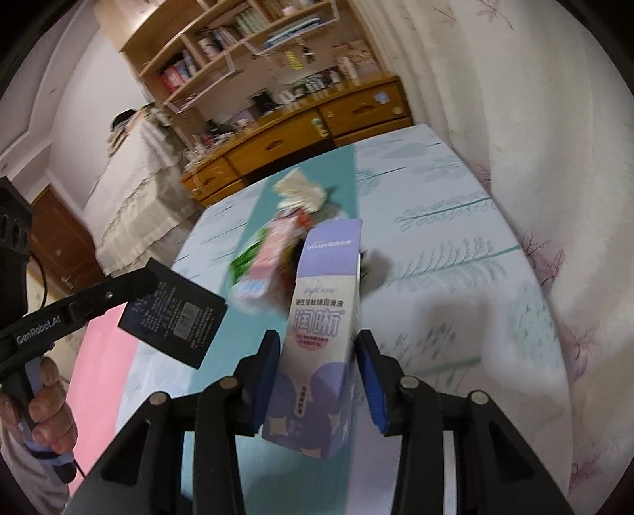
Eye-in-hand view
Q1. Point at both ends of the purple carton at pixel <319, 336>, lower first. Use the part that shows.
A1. <302, 455> and <334, 216>

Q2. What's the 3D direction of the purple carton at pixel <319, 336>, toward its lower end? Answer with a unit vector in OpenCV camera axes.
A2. (-0.13, 0.87, -0.47)

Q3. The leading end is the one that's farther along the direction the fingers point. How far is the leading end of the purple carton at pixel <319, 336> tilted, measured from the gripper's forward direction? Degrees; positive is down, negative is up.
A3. -50

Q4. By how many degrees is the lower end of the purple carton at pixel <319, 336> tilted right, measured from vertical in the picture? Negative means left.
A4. -8

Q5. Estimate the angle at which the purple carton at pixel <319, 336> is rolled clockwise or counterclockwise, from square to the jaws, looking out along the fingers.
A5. Clockwise by 10°

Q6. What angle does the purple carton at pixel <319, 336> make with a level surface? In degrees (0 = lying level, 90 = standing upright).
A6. 11°

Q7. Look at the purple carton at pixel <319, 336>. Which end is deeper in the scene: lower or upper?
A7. Upper

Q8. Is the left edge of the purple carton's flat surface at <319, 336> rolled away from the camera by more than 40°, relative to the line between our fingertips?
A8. Nope

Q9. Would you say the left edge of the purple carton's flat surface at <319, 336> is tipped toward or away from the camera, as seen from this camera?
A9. Away

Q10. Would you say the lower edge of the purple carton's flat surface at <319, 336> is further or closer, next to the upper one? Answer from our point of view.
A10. Closer

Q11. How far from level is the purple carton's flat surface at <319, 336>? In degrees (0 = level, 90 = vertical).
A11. 11°

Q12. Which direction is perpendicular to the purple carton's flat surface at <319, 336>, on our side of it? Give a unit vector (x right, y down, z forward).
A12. (-0.42, -0.49, -0.76)

